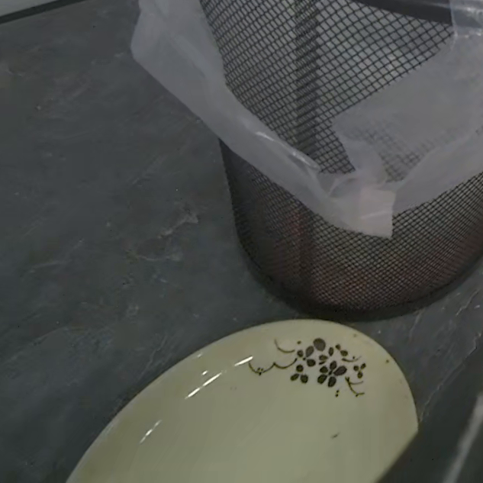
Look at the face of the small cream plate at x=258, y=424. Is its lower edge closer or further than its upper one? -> Closer
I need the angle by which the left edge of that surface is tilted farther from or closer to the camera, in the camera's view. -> 1° farther from the camera
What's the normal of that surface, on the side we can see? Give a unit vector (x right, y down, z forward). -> [-0.03, -0.52, -0.85]
